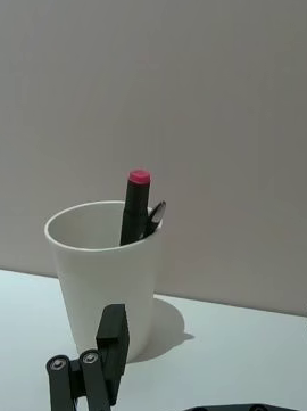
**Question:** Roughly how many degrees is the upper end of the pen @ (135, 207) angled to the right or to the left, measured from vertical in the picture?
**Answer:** to the right by 7°

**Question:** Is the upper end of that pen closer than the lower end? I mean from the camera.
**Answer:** yes

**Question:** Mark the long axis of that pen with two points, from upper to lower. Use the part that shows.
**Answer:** (141, 169) and (130, 246)

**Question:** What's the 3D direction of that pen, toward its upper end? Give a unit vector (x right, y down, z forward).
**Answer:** x=0.13, y=-0.85, z=-0.51

